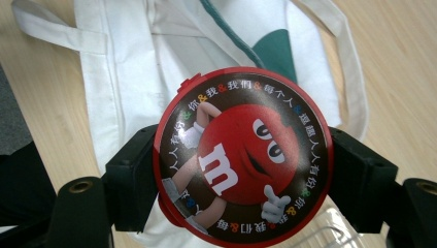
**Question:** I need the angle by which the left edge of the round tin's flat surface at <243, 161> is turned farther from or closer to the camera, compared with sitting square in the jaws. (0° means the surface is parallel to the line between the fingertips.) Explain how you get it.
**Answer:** Normal (right, down, forward): [0.03, 0.04, -1.00]
Line between the fingertips: [1.00, 0.01, 0.01]
Result: 1° closer.

